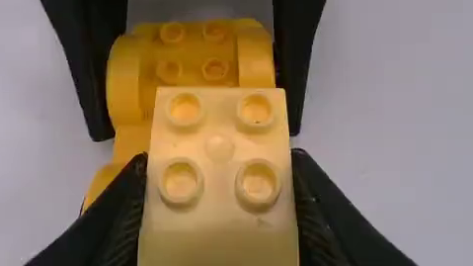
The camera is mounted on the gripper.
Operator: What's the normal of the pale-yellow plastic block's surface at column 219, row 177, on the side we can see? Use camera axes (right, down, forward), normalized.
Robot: [0.02, -0.33, -0.94]
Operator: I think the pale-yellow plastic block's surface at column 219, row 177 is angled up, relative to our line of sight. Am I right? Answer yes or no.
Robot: Yes.
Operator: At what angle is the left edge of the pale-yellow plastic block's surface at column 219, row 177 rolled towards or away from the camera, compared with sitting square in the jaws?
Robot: 1 degree away.
